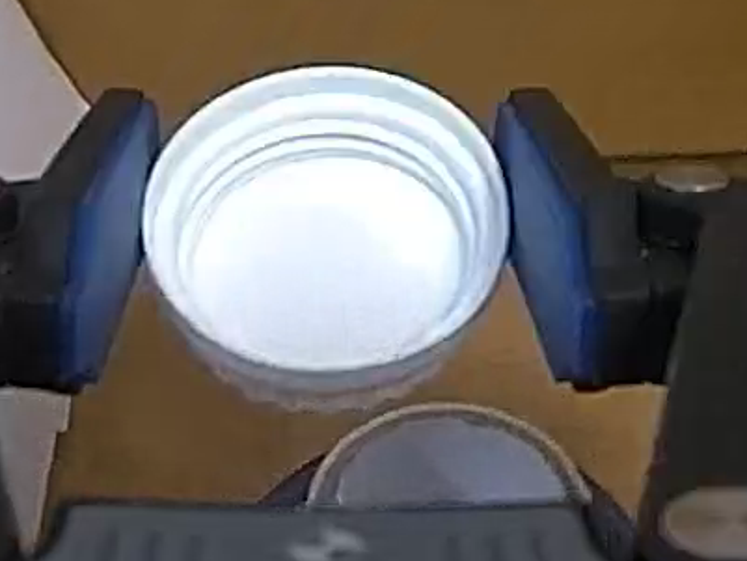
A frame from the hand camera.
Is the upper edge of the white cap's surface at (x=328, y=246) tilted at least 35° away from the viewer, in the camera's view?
Nope
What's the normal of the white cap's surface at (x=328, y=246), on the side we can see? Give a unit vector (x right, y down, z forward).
(0.01, -0.37, -0.93)
